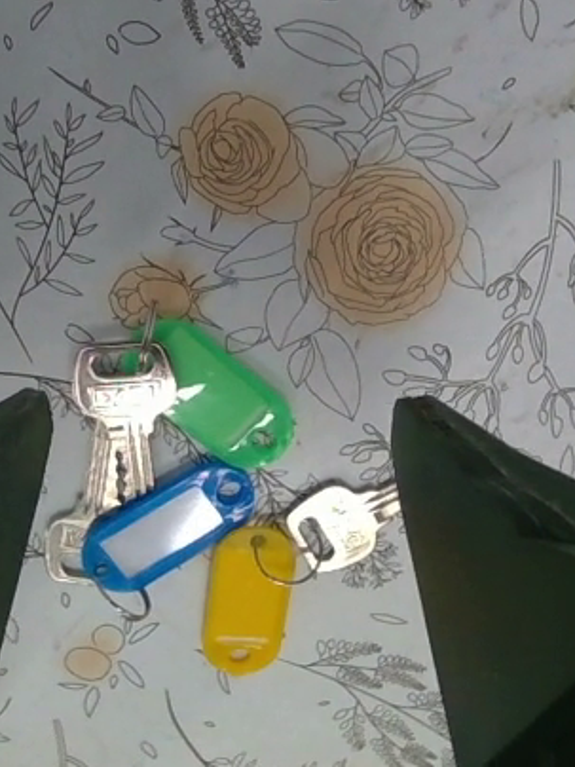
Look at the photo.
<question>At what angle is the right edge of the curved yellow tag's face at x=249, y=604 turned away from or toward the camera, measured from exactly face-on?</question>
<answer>7 degrees away</answer>
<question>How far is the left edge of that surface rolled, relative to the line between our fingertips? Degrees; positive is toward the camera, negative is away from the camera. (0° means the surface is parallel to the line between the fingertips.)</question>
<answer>4</answer>
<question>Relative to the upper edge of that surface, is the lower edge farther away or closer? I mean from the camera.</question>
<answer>Farther away</answer>
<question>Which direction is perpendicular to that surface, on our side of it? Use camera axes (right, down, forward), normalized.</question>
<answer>x=0.14, y=0.39, z=-0.91</answer>
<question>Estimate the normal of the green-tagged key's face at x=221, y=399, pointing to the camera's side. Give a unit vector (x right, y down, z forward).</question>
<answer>x=0.12, y=0.33, z=-0.93</answer>
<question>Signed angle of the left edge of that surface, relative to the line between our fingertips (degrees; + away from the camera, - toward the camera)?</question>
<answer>-3</answer>
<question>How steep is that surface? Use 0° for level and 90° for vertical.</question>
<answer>1 degree</answer>
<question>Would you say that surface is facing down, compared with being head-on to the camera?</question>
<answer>Yep</answer>
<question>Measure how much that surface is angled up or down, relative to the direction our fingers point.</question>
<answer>35 degrees up</answer>
